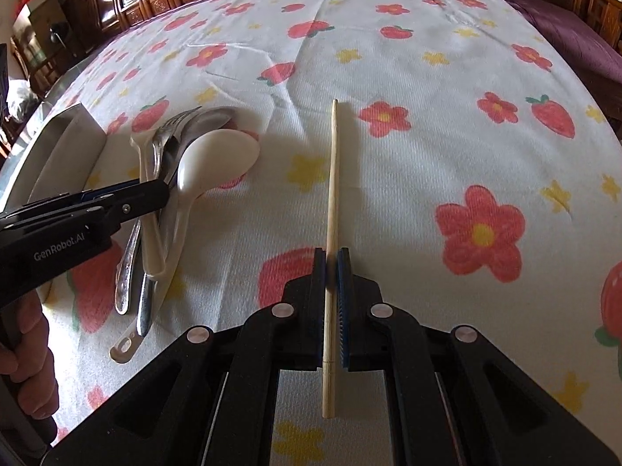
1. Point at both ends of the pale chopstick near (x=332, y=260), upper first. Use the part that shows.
(x=334, y=99) and (x=329, y=418)
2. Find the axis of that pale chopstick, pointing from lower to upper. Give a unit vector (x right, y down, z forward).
[0.05, -0.93, 0.37]
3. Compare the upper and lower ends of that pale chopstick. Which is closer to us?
Lower.
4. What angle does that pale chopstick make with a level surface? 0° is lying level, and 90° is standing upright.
1 degree.
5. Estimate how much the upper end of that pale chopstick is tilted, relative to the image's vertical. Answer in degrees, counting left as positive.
-1
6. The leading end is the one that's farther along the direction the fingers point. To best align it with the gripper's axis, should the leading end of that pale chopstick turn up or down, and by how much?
Turn it down by 45 degrees.
